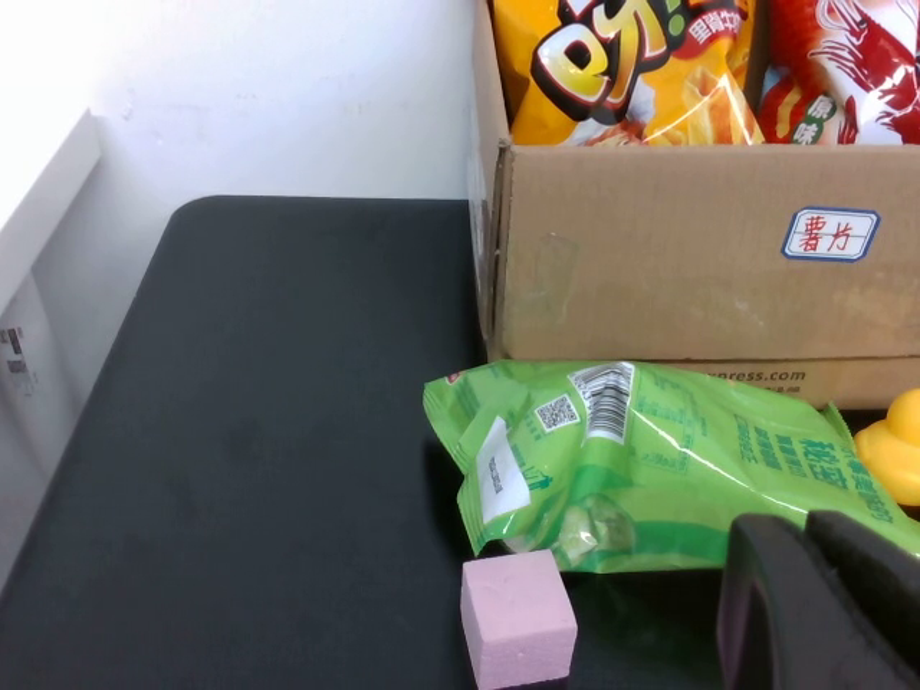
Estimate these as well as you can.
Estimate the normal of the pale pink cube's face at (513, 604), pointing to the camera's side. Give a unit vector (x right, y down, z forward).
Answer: [0.05, -0.78, -0.63]
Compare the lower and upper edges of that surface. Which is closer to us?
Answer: the lower edge
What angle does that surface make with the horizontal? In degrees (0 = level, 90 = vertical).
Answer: 1 degree
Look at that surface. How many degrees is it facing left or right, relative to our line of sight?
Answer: right by 7 degrees
